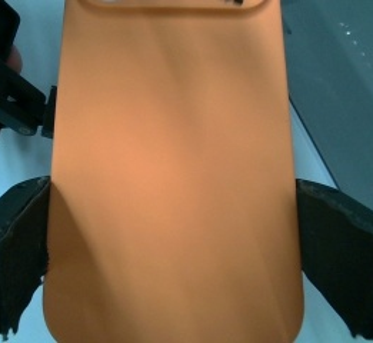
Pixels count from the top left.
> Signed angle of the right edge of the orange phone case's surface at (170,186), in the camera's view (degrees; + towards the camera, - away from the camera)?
-4
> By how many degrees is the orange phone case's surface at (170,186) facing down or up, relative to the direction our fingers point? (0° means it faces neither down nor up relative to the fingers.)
28° up
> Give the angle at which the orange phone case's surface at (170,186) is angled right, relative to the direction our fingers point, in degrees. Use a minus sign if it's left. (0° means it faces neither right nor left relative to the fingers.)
-2
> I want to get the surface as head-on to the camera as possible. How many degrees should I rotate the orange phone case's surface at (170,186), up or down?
turn it 8° down
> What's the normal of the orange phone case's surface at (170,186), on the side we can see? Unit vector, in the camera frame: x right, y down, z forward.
[0.12, -0.18, -0.98]
